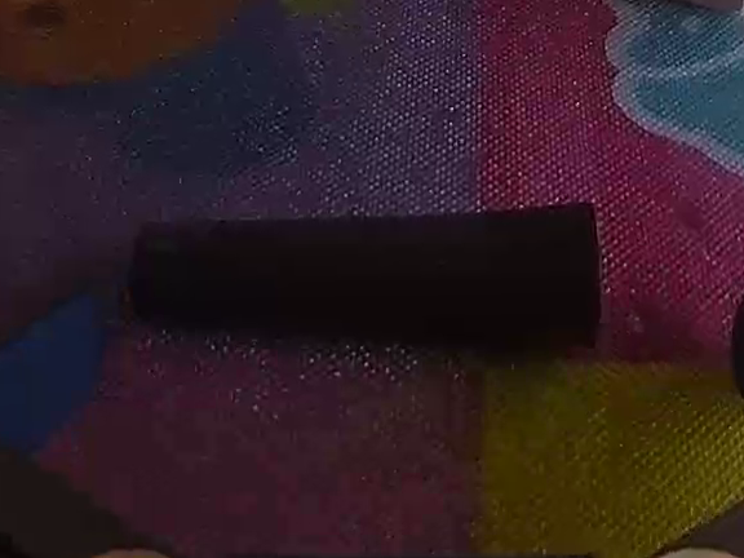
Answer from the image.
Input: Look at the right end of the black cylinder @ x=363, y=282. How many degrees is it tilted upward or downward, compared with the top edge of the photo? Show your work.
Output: Ends: right x=600, y=284; left x=127, y=271
Result: 2 degrees down
